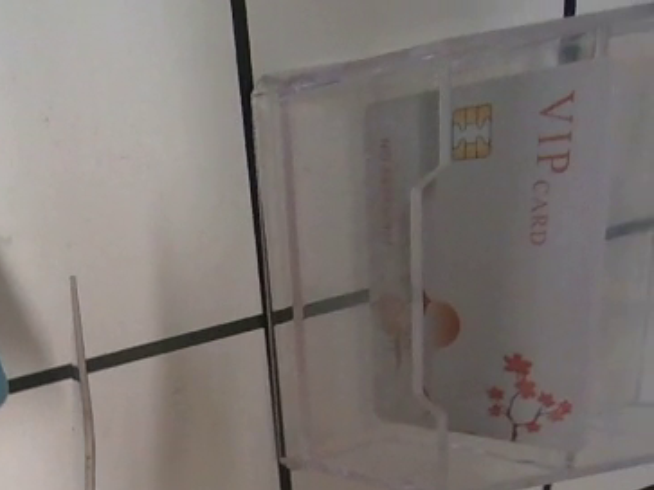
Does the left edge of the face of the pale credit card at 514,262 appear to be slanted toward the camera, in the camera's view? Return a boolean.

False

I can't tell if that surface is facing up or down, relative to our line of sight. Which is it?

Down.

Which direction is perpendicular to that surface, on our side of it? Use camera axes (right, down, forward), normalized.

(-0.55, 0.16, -0.82)

